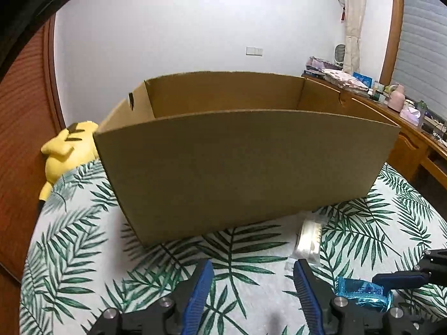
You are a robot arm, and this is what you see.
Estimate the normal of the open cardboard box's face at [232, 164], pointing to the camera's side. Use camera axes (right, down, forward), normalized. (0.24, 0.58, -0.78)
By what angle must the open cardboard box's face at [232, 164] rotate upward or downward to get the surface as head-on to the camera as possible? turn it up by 37 degrees
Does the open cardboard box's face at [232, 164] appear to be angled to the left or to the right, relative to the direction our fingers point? right
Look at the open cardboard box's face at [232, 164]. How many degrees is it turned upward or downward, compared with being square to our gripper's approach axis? down by 36 degrees
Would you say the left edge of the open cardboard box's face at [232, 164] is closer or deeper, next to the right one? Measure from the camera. closer
